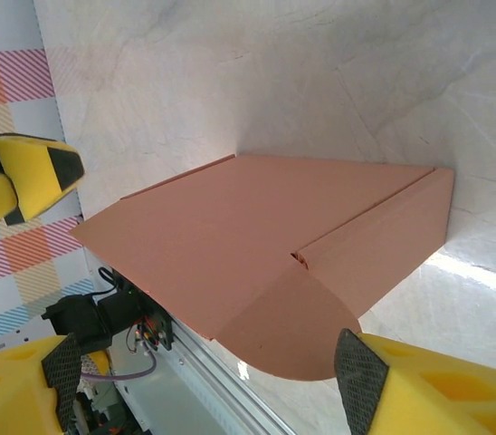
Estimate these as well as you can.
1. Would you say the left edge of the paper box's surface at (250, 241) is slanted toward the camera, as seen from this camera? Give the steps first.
Normal (right, down, forward): (-0.18, -0.90, -0.41)
Result: no
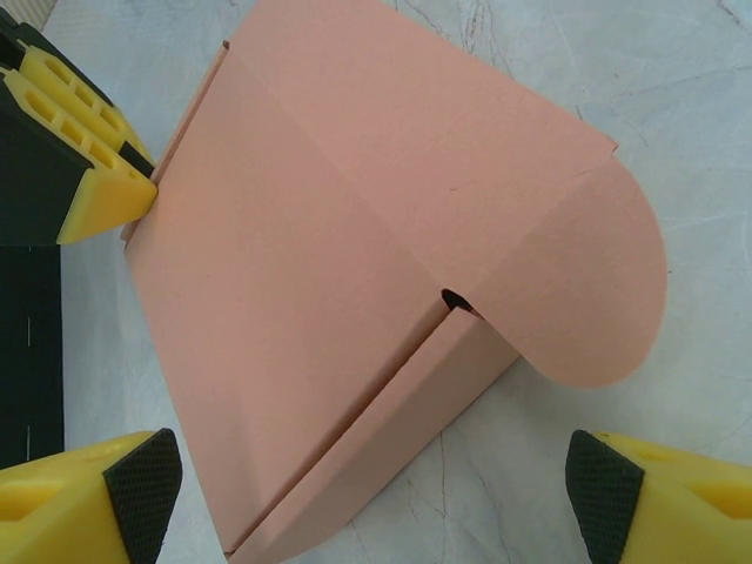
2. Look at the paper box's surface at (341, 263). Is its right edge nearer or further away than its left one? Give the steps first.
Normal (right, down, forward): (-0.63, -0.15, -0.76)
Result: nearer
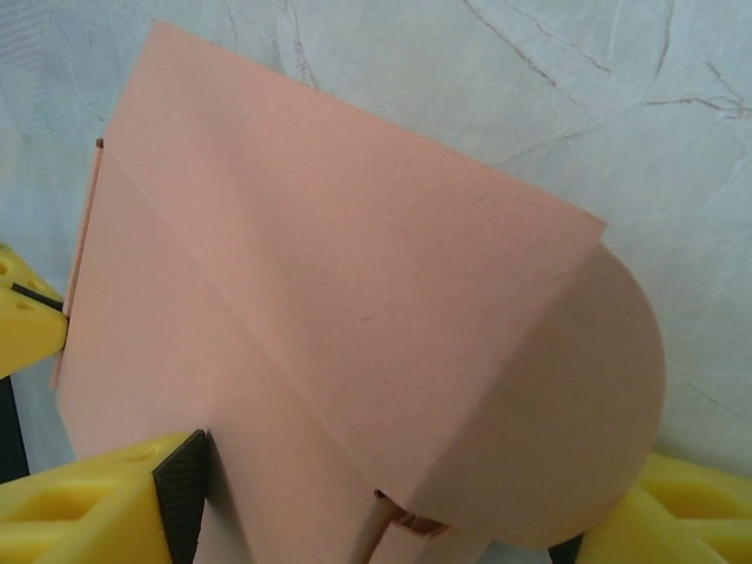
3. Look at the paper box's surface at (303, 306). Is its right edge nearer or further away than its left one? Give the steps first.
Normal (right, down, forward): (-0.66, -0.03, -0.75)
Result: nearer
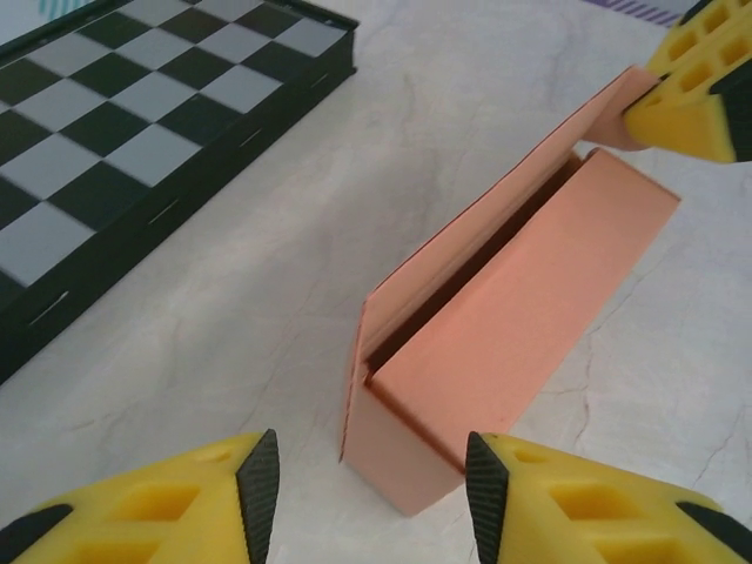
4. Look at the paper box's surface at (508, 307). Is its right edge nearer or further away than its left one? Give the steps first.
Normal (right, down, forward): (0.14, -0.45, -0.88)
Result: further away
